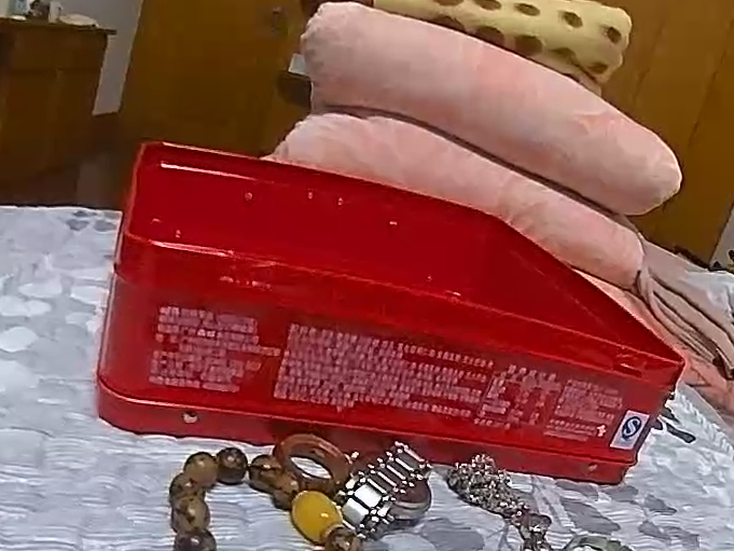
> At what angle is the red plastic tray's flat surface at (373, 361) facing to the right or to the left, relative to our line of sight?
Right by 18 degrees.
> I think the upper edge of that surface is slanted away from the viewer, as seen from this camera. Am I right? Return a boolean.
False
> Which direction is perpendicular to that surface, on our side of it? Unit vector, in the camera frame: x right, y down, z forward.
(0.26, 0.34, -0.90)
